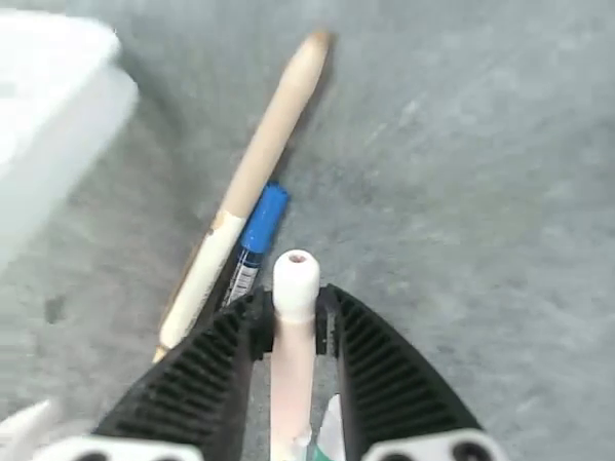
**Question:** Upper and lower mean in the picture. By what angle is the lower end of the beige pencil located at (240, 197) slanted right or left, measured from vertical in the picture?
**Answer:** 27° left

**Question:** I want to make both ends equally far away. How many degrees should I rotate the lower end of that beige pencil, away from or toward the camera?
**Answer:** turn it 21° toward the camera

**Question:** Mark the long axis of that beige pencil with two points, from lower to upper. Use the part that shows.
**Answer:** (156, 362) and (323, 30)

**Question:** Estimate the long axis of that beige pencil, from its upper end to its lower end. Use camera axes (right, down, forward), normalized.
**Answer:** x=-0.47, y=0.83, z=0.30

